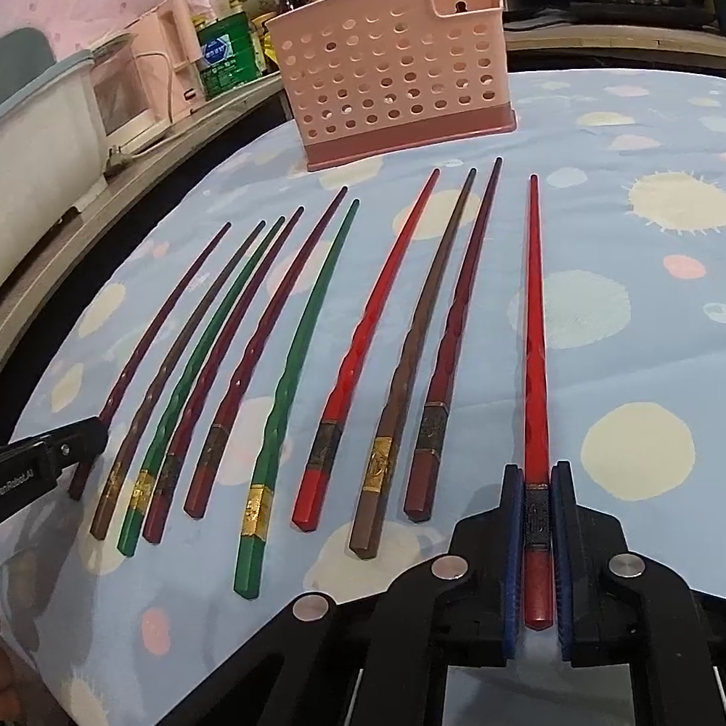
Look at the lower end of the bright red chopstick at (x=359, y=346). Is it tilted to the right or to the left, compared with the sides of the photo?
to the left
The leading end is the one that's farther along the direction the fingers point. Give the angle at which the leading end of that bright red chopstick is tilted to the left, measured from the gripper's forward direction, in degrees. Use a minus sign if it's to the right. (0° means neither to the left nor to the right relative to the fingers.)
-2
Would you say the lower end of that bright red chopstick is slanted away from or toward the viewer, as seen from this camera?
toward the viewer
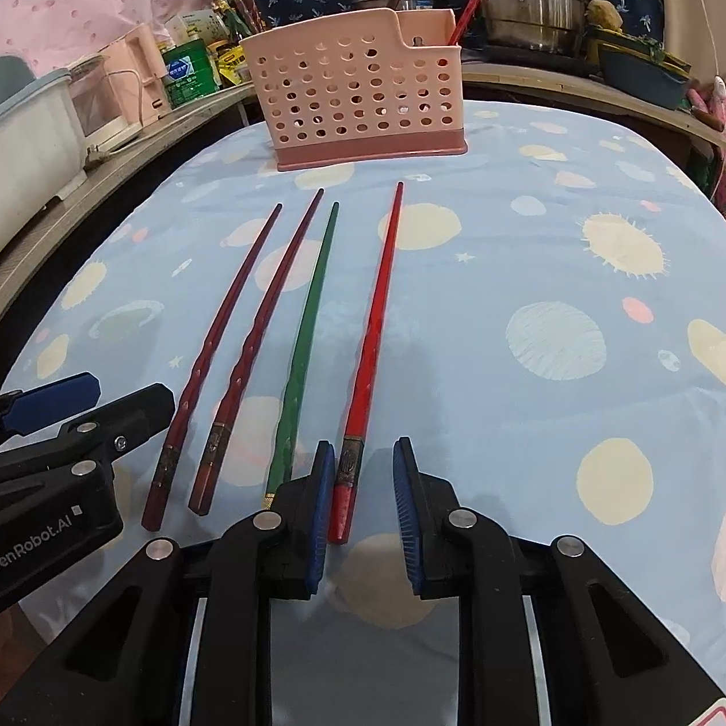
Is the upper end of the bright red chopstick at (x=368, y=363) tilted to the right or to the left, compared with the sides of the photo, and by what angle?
to the right by 10 degrees
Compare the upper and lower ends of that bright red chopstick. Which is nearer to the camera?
the lower end
